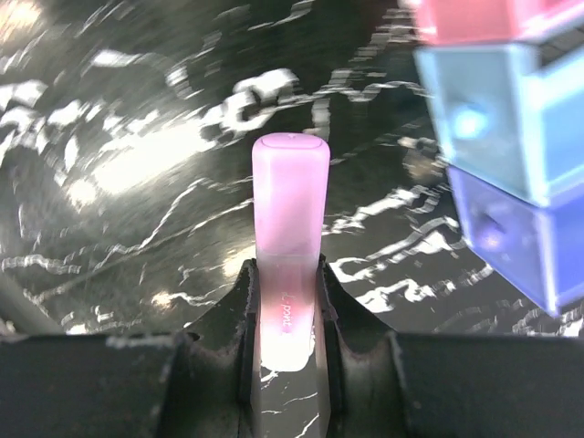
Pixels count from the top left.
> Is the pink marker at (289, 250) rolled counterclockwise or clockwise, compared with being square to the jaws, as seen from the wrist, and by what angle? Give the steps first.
Ends: upper (292, 134); lower (285, 371)
Axis, lower to upper (right, down, forward): [0.03, -0.87, -0.50]
Fingers: [0.00, -0.76, 0.65]
Result: 2 degrees clockwise.
